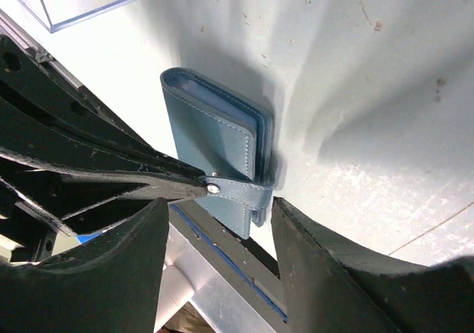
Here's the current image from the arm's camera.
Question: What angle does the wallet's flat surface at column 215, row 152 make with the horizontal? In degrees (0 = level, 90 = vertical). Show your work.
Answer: Normal (right, down, forward): [-0.63, 0.55, -0.55]
Up: [-0.69, 0.53, -0.50]
Result: 4°.

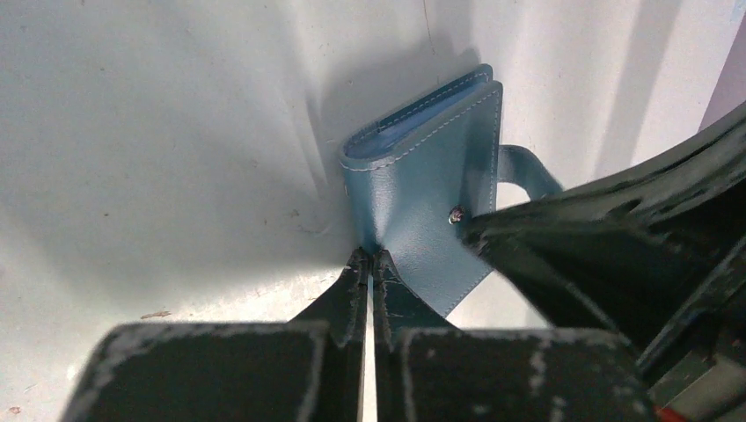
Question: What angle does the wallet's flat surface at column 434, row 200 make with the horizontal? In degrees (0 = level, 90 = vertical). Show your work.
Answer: Normal (right, down, forward): [0.64, 0.36, -0.68]
Up: [0.62, 0.38, -0.69]
Result: 2°.

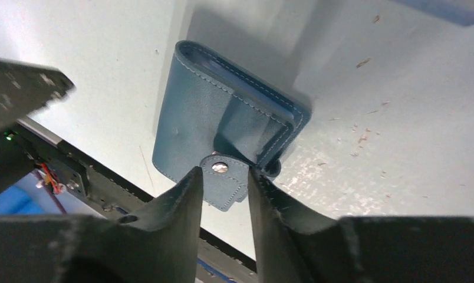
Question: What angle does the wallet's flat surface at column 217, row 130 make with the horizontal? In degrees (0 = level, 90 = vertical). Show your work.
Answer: Normal (right, down, forward): [-0.40, 0.58, -0.71]
Up: [-0.40, 0.59, -0.70]
Result: 1°.

